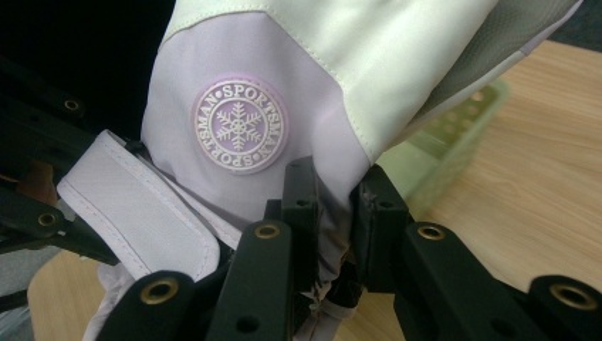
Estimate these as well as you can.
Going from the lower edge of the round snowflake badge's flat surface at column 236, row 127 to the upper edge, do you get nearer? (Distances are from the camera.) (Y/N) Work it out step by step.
Normal (right, down, forward): x=-0.03, y=0.27, z=-0.96
Result: Y
